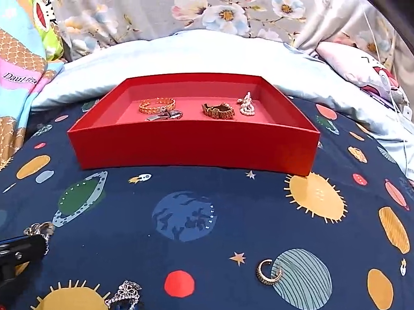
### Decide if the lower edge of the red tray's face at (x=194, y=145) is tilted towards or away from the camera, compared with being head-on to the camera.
away from the camera

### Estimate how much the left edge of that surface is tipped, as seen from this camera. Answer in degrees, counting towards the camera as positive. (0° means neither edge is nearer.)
-2

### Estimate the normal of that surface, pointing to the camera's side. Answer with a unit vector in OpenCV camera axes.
x=0.01, y=0.54, z=-0.84

